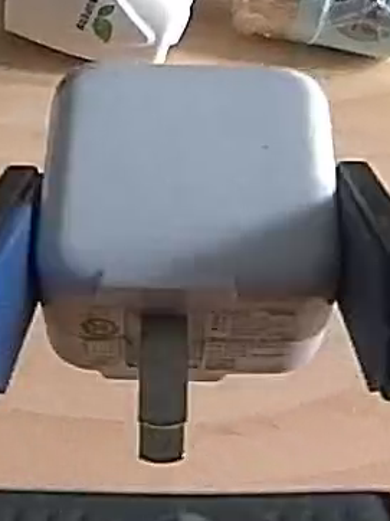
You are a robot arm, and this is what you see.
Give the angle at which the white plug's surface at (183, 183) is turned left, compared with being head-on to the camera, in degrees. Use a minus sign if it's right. -2
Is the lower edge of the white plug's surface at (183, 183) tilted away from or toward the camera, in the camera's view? toward the camera
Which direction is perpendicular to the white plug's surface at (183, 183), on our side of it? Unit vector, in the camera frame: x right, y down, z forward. x=0.03, y=-0.52, z=-0.85
